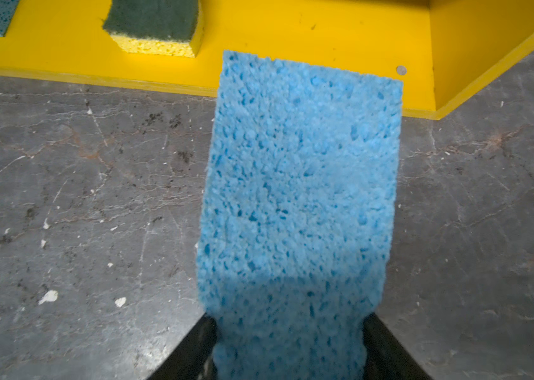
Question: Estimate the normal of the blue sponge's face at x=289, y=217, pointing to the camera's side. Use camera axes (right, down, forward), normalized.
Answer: x=-0.05, y=-0.08, z=-1.00

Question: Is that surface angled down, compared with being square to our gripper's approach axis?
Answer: nope

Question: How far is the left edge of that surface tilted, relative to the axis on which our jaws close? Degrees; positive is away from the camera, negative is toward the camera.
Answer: -3

